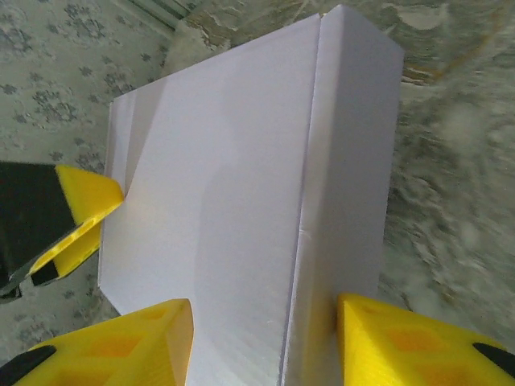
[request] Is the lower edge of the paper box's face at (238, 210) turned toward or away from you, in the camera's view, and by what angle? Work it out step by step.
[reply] Normal (right, down, forward): (-0.75, -0.07, -0.66)
Result: 3° toward.
